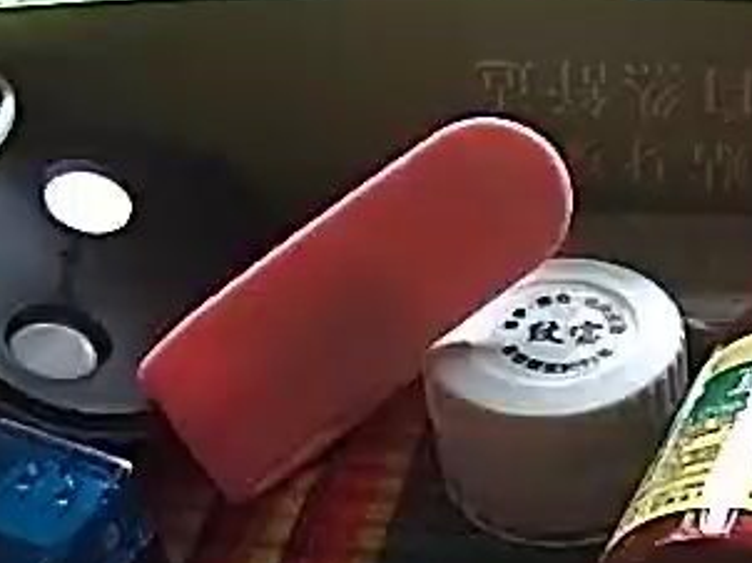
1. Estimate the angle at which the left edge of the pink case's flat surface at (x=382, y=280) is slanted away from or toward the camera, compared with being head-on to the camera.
toward by 1°
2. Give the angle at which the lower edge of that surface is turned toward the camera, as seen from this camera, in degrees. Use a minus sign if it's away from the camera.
7
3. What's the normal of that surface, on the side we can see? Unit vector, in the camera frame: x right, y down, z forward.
(0.01, -0.12, -0.99)
